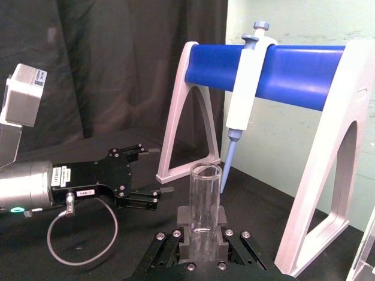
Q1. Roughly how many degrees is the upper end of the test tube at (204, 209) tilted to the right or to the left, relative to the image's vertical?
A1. 4° to the right.

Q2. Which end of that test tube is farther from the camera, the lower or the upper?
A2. The lower end.

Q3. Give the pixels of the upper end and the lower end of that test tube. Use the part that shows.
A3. (207, 163) and (200, 261)

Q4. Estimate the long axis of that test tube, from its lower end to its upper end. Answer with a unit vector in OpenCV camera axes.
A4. [0.05, -0.96, -0.26]

